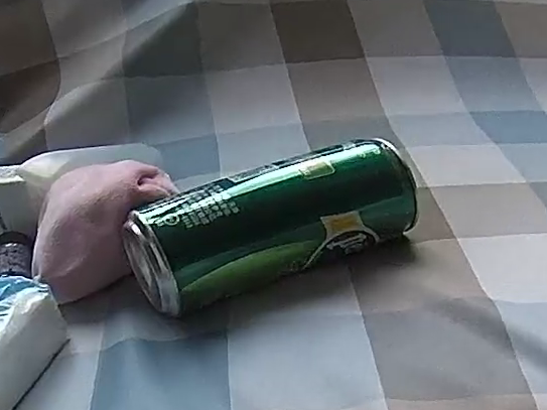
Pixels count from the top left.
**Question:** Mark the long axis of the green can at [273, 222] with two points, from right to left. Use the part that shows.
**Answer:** [413, 176] and [135, 276]

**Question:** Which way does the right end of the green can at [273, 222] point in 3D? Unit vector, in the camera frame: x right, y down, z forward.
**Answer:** x=0.86, y=-0.34, z=0.38

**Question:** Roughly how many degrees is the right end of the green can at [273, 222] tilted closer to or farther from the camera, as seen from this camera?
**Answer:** 23° farther from the camera

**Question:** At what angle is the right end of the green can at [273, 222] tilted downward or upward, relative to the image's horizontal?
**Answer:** 20° upward

